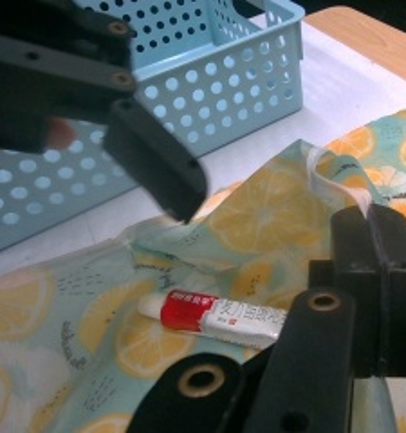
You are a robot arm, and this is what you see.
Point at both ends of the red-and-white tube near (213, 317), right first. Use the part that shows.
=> (282, 332) and (139, 301)
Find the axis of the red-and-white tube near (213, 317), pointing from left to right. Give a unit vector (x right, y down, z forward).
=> (0.85, 0.14, -0.51)
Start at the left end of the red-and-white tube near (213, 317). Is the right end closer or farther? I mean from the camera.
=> Closer.
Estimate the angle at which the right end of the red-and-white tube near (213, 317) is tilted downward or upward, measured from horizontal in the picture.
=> Down by 12 deg.
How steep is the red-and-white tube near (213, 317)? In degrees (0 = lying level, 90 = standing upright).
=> 1 deg.
